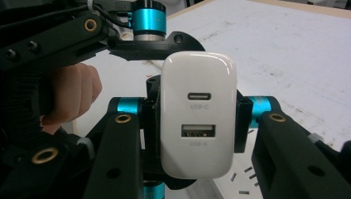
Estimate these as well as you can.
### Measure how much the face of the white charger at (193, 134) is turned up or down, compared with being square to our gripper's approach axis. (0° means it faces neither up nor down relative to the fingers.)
Up by 8 degrees

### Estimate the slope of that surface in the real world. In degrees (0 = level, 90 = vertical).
59 degrees

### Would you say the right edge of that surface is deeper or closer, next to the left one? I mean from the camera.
Deeper

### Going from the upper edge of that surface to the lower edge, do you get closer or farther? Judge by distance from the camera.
Farther

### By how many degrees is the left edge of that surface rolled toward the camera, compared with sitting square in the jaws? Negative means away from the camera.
4

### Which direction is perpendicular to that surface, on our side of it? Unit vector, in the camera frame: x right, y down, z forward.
[0.08, 0.18, -0.98]

